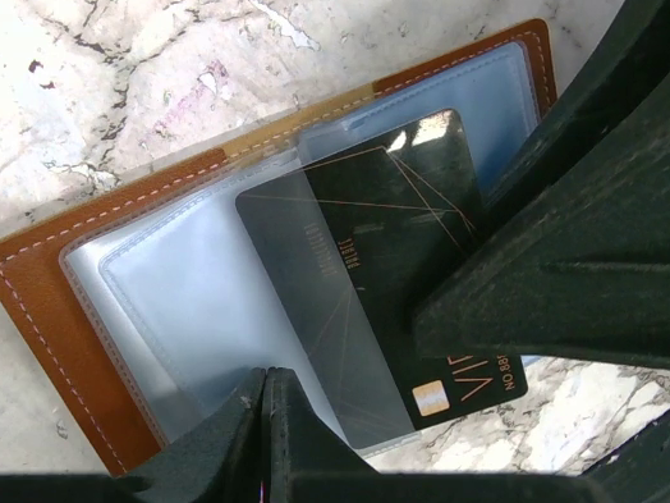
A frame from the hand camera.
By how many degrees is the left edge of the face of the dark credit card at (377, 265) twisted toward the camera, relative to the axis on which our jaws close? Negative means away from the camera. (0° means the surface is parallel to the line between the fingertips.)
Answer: 3
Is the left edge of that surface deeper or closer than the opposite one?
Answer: Closer
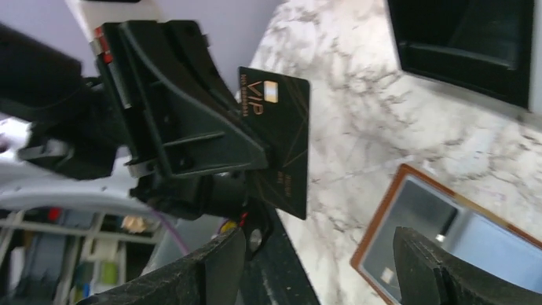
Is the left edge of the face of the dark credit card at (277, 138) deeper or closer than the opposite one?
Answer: Deeper
